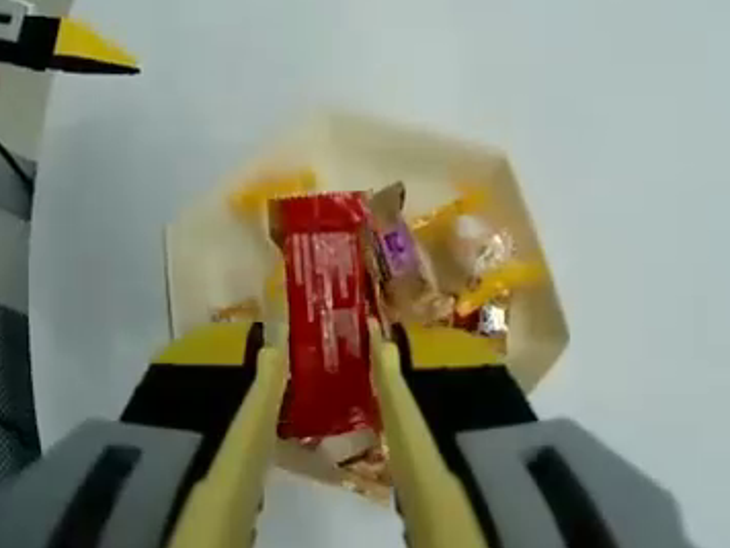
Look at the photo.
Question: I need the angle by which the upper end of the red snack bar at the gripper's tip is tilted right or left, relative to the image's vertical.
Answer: Left by 5°

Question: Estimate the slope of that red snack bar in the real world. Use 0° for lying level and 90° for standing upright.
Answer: 5°

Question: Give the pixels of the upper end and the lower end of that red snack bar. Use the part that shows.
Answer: x=318, y=194 and x=339, y=435

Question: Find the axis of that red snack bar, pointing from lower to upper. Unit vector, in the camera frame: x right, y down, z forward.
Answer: (-0.11, -0.99, 0.12)

